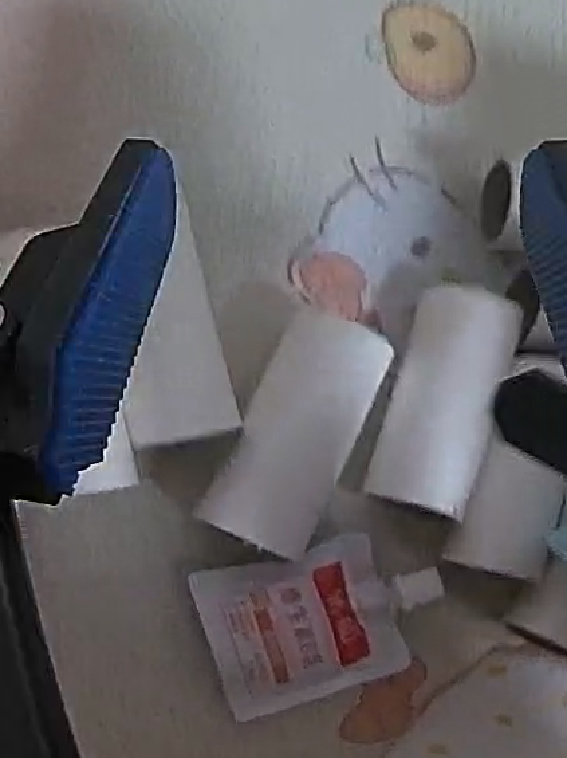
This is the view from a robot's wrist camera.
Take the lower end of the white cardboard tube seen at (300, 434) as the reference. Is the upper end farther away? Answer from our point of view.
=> yes
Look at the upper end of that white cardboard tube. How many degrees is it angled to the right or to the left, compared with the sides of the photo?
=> 20° to the right
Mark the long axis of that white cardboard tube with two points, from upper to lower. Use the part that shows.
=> (342, 318) and (257, 547)
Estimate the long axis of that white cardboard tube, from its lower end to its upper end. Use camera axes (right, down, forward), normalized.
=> x=0.34, y=-0.92, z=0.20
